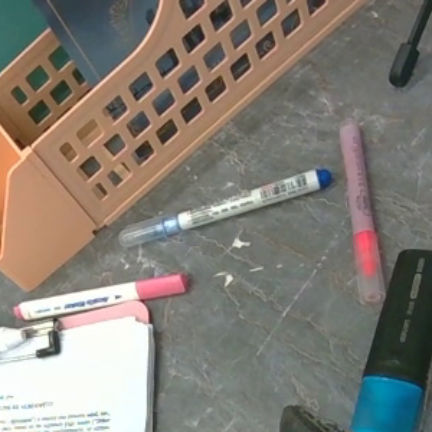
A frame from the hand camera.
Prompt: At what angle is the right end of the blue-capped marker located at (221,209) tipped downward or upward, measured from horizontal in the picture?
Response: upward by 17°

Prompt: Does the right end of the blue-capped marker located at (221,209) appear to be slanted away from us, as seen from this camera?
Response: nope

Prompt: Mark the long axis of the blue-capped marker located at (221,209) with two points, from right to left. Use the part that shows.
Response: (331,176) and (119,241)

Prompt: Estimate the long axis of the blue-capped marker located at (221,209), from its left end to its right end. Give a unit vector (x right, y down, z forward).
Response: (0.94, -0.27, -0.21)

